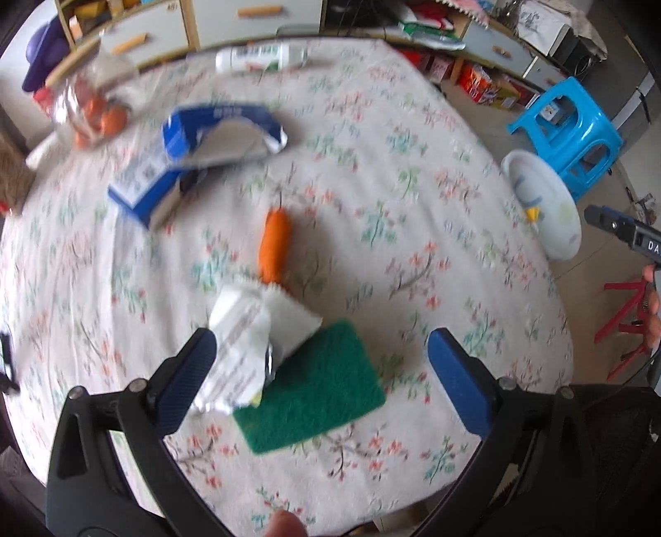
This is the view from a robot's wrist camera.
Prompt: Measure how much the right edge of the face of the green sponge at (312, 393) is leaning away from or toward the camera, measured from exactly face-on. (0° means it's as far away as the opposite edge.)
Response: Away from the camera by 3°

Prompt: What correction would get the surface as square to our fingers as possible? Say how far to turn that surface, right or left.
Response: Turn it left by 5°

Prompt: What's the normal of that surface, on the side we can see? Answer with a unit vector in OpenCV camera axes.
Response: [0.12, -0.28, -0.95]

